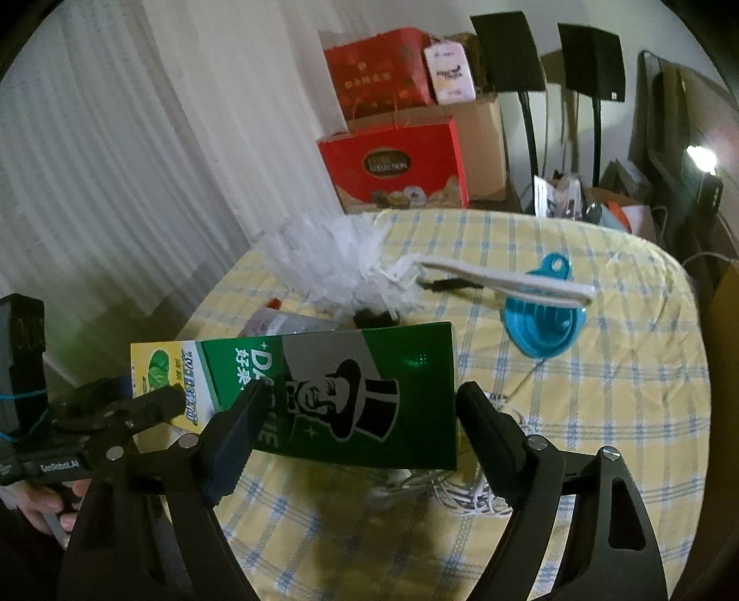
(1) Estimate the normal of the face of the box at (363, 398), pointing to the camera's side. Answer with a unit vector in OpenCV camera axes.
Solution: x=-0.29, y=-0.06, z=-0.95
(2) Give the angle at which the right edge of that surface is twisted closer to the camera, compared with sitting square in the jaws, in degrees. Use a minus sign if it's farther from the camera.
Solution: 19
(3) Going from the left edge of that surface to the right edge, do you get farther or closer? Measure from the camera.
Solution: closer
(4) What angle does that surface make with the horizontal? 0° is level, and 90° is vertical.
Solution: 40°
